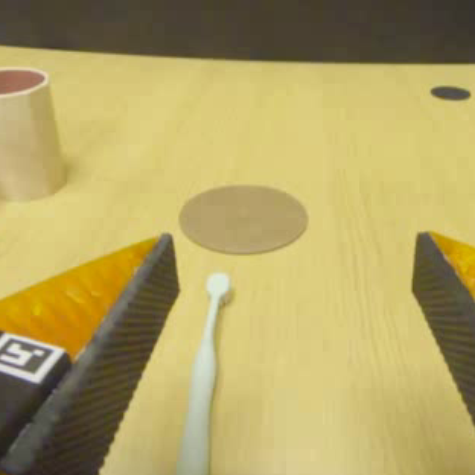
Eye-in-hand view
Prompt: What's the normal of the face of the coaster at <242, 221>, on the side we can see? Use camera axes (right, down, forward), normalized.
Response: (-0.02, -0.76, -0.65)

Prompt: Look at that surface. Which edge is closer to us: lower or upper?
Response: lower

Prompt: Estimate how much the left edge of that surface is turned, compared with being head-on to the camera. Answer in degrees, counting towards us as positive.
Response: -2

